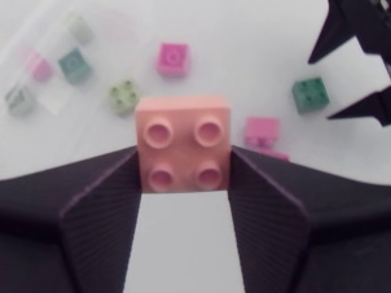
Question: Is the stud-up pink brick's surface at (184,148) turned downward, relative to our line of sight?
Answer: yep

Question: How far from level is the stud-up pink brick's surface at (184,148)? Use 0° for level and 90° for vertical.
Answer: 30 deg

